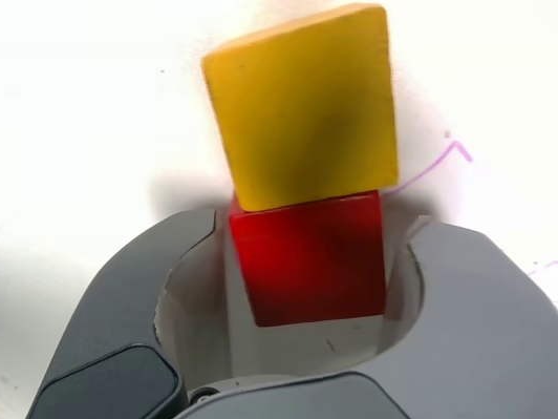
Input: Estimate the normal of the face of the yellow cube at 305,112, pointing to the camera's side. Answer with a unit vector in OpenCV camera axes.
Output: (-0.01, 0.42, -0.91)
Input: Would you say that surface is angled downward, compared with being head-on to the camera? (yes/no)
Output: yes
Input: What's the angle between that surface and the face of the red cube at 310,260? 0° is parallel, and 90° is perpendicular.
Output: 4 deg
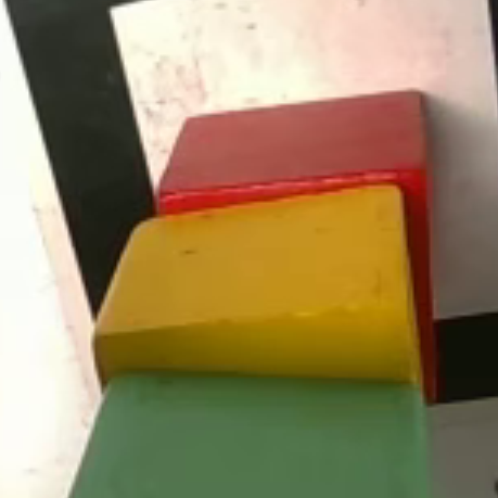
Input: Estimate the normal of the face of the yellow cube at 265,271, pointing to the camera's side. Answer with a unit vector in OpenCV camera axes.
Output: (-0.13, -0.89, -0.44)
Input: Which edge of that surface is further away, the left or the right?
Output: left
